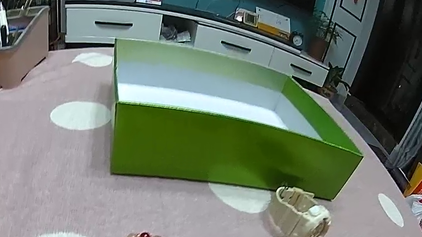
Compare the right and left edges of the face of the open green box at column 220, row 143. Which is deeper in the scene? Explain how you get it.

Normal (right, down, forward): (0.24, 0.53, -0.81)
Result: the right edge

